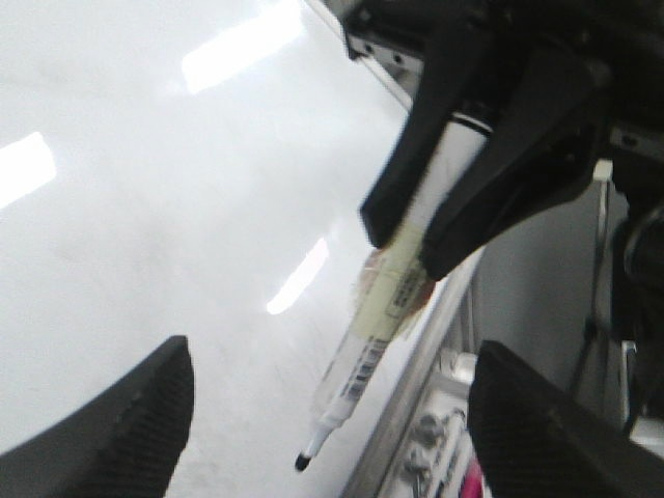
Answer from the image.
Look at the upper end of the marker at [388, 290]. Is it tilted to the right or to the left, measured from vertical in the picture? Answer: Right
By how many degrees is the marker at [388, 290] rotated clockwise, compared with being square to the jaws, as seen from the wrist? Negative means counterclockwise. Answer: 21
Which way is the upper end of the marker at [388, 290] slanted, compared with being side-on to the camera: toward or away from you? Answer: Toward
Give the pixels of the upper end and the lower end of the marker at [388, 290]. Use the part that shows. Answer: [467, 116] and [306, 475]
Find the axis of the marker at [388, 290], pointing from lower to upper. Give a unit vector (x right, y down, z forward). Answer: [0.39, -0.91, -0.18]
